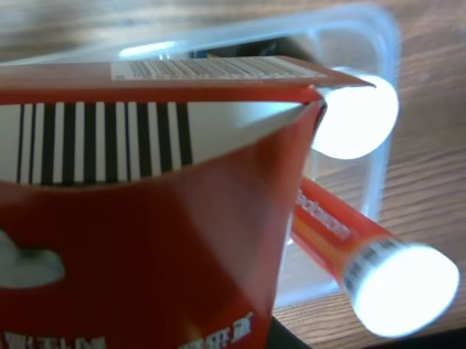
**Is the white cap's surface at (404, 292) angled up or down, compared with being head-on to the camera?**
Down

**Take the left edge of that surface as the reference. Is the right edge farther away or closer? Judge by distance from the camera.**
Farther away

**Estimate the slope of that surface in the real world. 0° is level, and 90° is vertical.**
7°

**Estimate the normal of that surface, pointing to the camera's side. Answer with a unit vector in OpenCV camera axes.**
[0.31, 0.37, -0.87]

